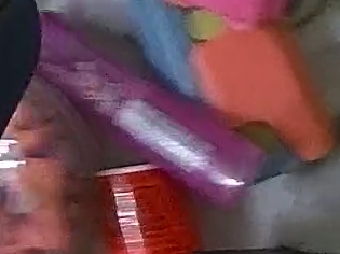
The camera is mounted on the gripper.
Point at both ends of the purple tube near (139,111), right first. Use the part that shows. (254,183) and (29,30)
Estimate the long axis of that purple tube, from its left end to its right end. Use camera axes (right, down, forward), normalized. x=0.78, y=0.52, z=-0.34
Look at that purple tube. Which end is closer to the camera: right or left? the right end
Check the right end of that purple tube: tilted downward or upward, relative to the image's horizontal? downward
